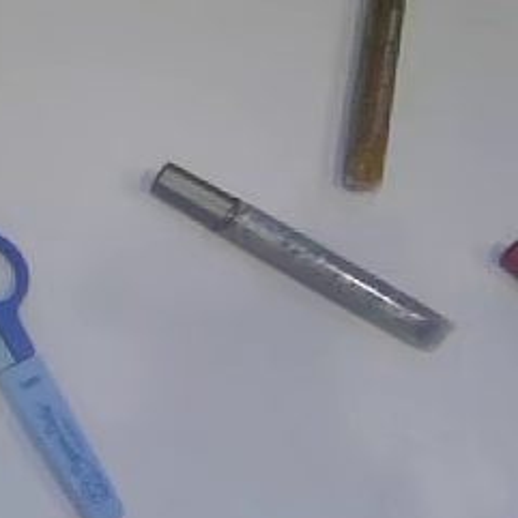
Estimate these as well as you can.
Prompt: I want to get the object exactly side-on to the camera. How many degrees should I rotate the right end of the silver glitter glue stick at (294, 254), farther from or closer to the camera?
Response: turn it closer to the camera by 16°

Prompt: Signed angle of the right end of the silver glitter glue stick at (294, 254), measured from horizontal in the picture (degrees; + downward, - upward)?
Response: 31

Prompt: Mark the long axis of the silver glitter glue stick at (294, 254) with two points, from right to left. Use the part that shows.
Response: (440, 342) and (158, 172)

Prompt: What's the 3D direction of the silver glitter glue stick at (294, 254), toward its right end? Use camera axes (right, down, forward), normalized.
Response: (0.81, 0.54, 0.24)

